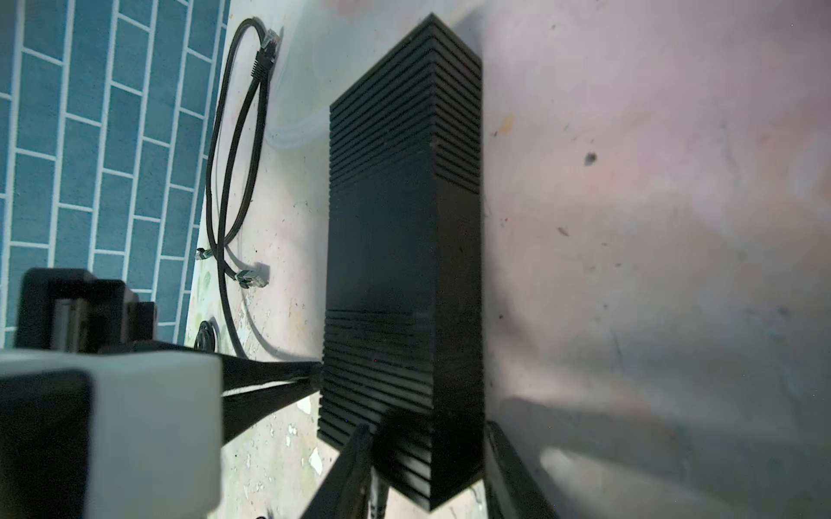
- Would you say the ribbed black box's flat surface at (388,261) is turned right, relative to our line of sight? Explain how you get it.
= Normal (right, down, forward): x=-0.69, y=-0.12, z=-0.71
Result: nope
